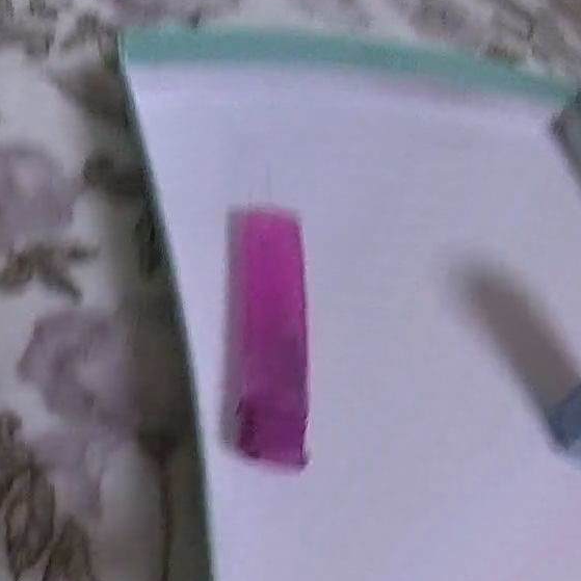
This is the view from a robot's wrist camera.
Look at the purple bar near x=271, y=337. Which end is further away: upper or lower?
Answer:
upper
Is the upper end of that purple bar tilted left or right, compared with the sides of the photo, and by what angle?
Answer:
1 degree left
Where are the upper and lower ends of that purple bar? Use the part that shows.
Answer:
x=265, y=208 and x=267, y=466
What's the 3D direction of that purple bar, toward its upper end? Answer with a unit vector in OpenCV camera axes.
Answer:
[-0.02, -0.82, 0.58]
